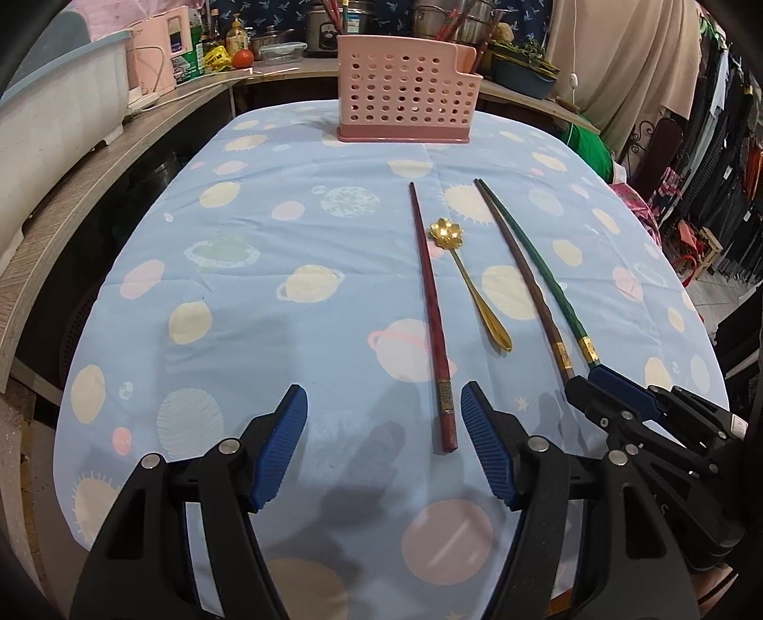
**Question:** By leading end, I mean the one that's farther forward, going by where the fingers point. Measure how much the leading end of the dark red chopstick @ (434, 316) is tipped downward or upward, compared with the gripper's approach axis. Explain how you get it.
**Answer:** Ends: upper (410, 182); lower (450, 451)
Axis, lower to upper (right, down, forward): [-0.02, -0.82, 0.57]
Fingers: [-0.01, -0.27, 0.96]
Result: 40° up

